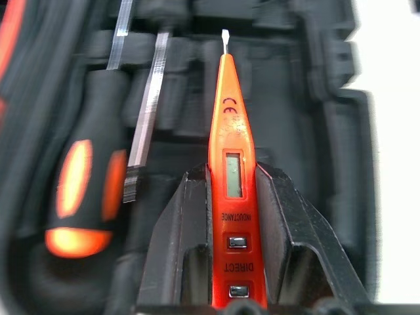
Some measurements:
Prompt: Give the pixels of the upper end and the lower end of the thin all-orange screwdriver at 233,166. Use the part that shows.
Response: 224,29 and 242,307

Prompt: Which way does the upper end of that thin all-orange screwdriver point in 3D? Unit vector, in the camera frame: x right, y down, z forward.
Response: [-0.03, -0.92, 0.39]

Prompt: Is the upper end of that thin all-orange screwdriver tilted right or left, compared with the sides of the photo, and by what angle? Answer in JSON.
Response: {"direction": "left", "degrees": 4}

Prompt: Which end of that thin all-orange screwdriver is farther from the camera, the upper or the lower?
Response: Upper.

